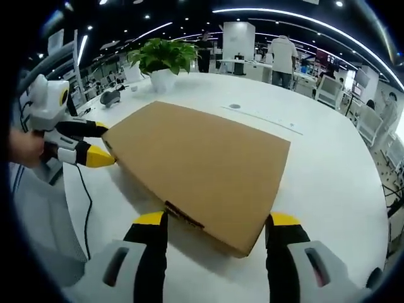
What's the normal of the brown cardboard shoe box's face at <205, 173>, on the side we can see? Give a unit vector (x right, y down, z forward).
x=-0.06, y=-0.71, z=-0.70
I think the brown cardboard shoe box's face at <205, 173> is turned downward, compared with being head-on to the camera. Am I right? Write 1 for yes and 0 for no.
0
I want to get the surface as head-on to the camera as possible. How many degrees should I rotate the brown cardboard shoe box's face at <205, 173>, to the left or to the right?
turn it 3 degrees to the right
